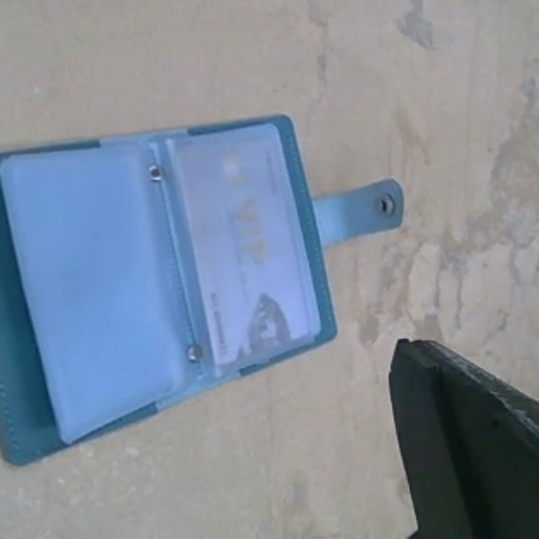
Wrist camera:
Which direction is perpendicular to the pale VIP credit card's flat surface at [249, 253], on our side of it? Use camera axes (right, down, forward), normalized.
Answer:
(0.68, -0.06, -0.73)
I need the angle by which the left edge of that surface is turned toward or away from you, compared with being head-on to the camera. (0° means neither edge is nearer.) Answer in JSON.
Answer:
{"direction": "toward", "degrees": 41}
